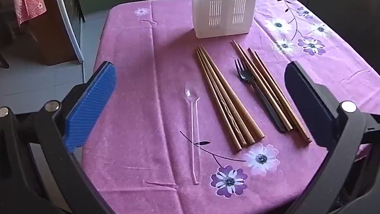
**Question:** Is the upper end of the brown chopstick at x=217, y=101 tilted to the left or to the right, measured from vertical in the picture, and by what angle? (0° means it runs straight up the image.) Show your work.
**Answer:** Ends: upper x=196, y=49; lower x=238, y=151
Result: To the left by 23°.

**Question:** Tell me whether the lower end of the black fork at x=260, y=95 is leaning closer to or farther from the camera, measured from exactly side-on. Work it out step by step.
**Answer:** Ends: lower x=285, y=132; upper x=236, y=59
Axis, upper to lower (right, down, forward): (0.29, 0.81, -0.51)
Result: Closer to the camera.

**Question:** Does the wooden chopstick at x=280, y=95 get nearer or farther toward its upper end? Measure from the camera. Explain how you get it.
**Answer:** Ends: upper x=250, y=47; lower x=309, y=143
Axis, lower to upper (right, down, forward): (-0.17, -0.82, 0.55)
Result: Farther.

